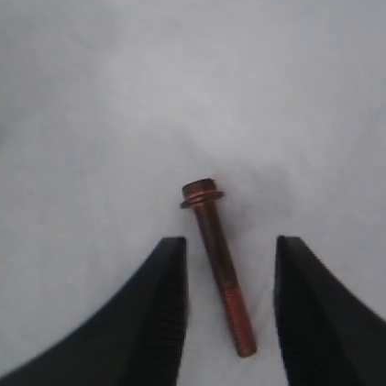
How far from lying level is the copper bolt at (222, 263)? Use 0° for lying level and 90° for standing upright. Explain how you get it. Ends: lower (250, 355); upper (196, 181)
Axis, upper to lower (right, down, forward): (0.30, 0.95, 0.00)
Up: (0.10, -0.14, -0.99)
Result: 6°
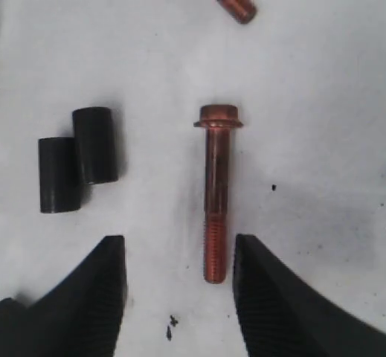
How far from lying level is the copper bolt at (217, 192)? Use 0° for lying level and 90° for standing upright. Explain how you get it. Ends: upper (219, 105); lower (215, 283)
Axis, lower to upper (right, down, forward): (0.03, -1.00, -0.01)
Up: (-0.06, -0.09, -0.99)
Result: 5°
